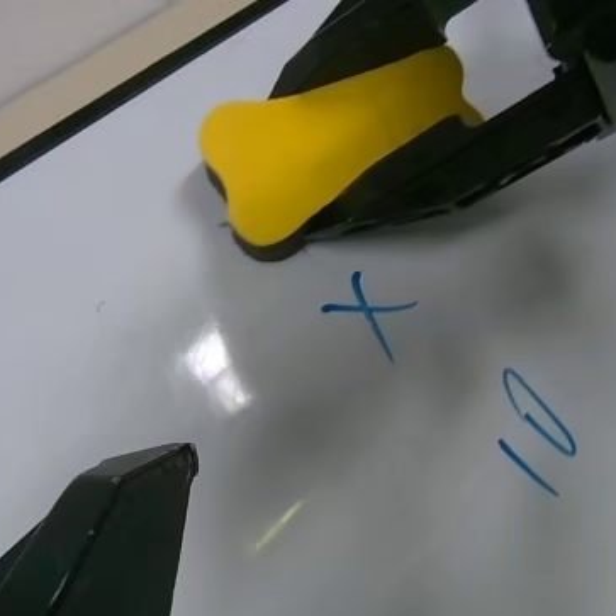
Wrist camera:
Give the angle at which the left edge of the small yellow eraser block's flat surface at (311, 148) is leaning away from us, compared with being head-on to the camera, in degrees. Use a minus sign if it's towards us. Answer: -6
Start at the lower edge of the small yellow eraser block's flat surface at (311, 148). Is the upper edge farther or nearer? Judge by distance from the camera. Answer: Farther.
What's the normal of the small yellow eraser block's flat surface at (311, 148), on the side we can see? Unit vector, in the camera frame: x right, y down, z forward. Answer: [0.08, -0.24, -0.97]
